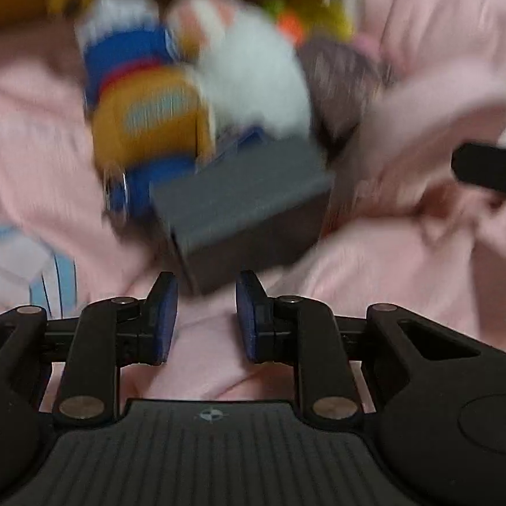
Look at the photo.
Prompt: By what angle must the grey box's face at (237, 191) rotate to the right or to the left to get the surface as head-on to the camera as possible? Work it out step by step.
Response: Normal (right, down, forward): [-0.03, -0.46, -0.89]
Result: turn it 4 degrees to the right

